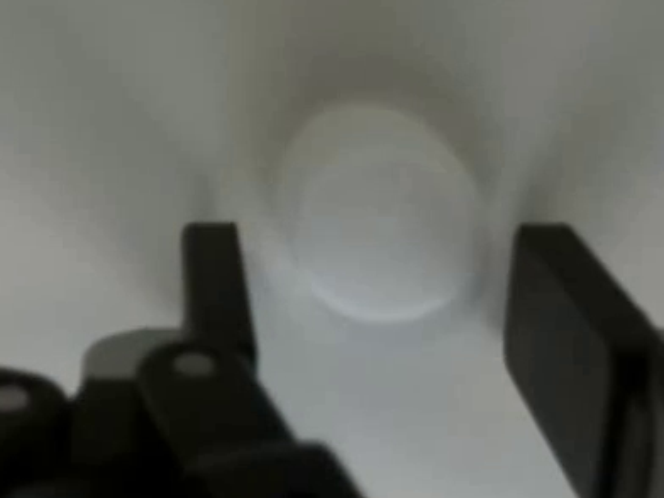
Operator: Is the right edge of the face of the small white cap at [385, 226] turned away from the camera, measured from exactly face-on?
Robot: yes
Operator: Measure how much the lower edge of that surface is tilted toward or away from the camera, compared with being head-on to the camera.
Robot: away from the camera by 11°
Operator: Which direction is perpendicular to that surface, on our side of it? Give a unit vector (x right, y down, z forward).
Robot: [0.10, 0.21, -0.97]
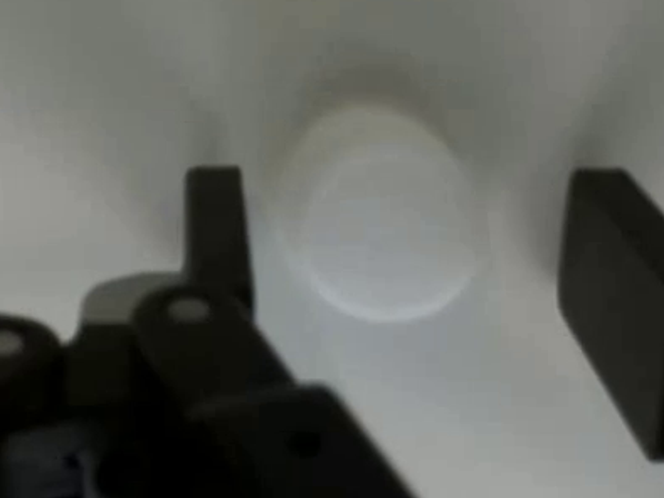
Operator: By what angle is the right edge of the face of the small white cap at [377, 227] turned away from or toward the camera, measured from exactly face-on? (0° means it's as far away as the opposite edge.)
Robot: away from the camera by 2°
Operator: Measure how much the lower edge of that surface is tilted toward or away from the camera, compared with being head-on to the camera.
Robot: away from the camera by 22°
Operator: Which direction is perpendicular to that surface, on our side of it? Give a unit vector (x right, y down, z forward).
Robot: [0.00, 0.39, -0.92]
